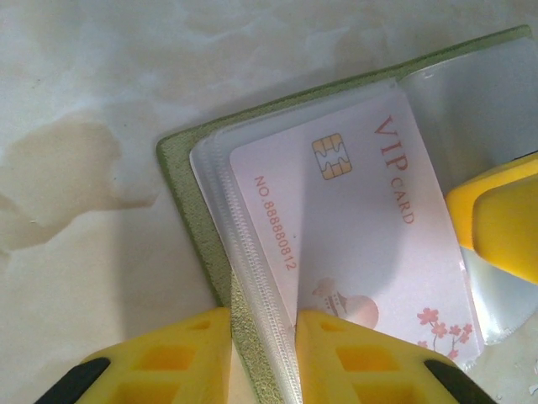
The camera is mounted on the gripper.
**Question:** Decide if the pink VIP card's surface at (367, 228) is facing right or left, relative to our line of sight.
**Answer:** right

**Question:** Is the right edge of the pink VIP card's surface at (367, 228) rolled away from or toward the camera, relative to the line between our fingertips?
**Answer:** away

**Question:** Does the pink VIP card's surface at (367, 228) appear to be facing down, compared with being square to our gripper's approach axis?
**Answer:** nope

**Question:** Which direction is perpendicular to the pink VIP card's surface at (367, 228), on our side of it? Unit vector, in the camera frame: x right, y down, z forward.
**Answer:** (0.17, 0.01, -0.98)

